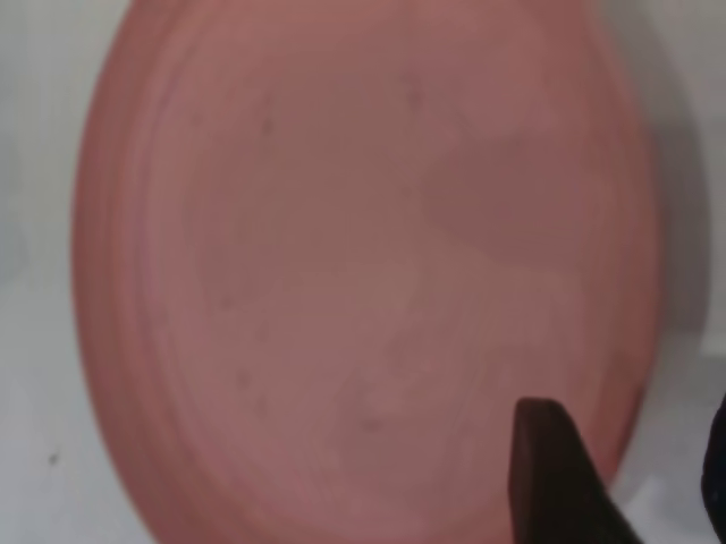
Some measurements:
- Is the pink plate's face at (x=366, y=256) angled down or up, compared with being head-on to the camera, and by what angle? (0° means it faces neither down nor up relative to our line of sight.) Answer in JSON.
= {"direction": "down", "degrees": 2}
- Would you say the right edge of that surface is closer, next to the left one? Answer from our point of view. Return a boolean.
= true
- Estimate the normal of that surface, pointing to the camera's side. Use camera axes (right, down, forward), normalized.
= x=-0.61, y=0.05, z=-0.79
